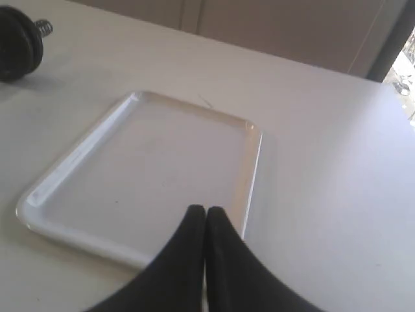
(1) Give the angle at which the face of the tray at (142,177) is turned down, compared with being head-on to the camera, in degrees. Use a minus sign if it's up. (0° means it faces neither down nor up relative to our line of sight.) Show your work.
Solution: Normal (right, down, forward): x=0.16, y=-0.76, z=-0.63
Result: -46
